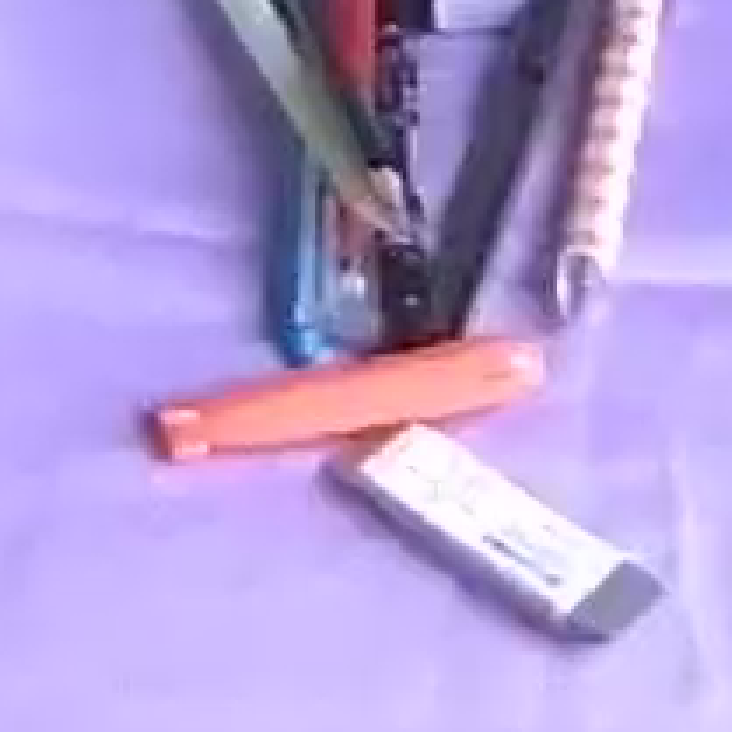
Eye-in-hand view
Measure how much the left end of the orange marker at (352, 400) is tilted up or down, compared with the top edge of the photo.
down by 10 degrees
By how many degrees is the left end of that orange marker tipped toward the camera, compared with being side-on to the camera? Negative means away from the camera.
-7
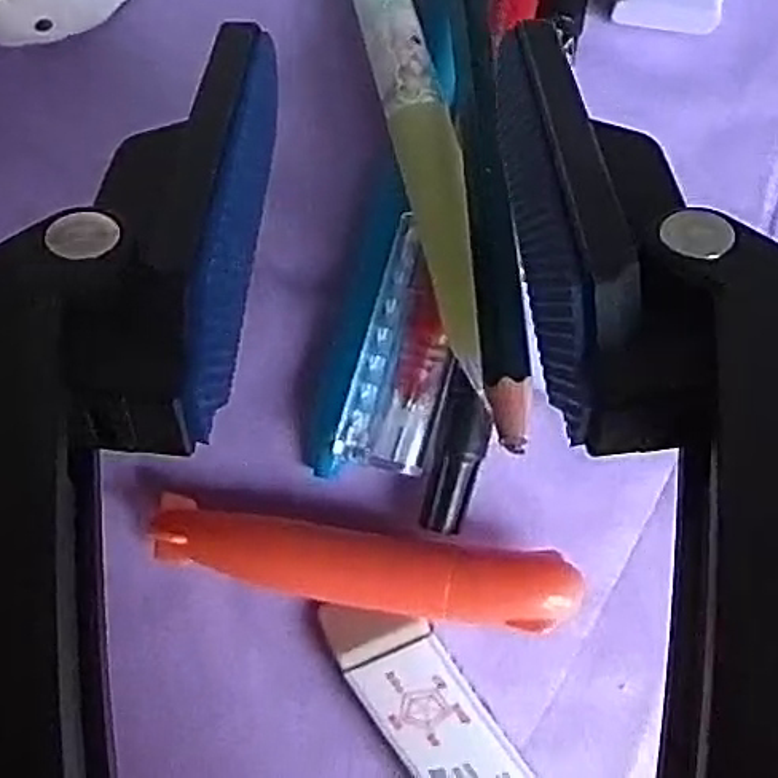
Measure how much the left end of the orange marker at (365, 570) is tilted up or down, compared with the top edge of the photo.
up by 10 degrees
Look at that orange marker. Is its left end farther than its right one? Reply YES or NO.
YES
